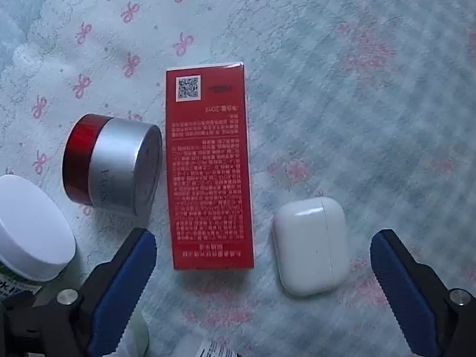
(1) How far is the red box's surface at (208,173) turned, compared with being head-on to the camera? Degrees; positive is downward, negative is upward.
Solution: 1
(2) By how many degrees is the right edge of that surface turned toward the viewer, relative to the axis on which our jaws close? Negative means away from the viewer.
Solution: -3
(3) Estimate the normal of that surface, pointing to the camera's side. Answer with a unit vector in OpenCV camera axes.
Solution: (-0.02, 0.03, -1.00)
